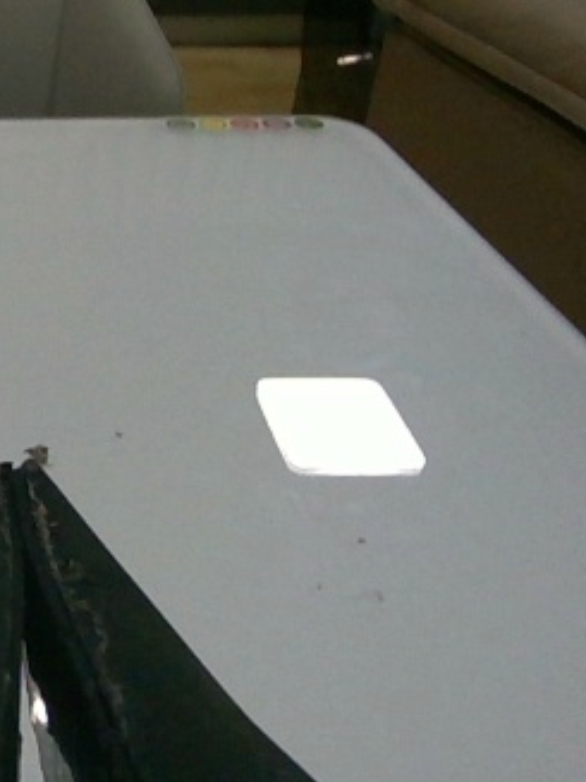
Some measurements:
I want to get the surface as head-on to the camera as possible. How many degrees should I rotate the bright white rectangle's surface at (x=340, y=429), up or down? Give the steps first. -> Normal (right, down, forward): (0.21, -0.79, -0.57)
Result: Turn it 53 degrees down.
